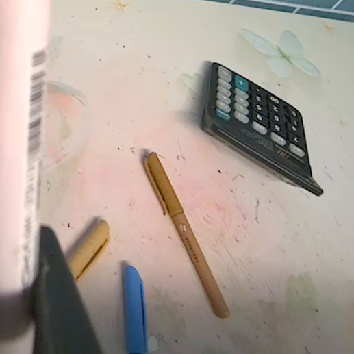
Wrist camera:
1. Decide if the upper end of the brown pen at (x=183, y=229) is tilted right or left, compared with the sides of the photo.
left
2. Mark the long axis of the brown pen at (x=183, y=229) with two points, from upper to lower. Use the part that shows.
(x=147, y=155) and (x=226, y=317)
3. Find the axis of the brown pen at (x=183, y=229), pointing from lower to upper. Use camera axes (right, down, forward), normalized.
x=-0.45, y=-0.87, z=0.20
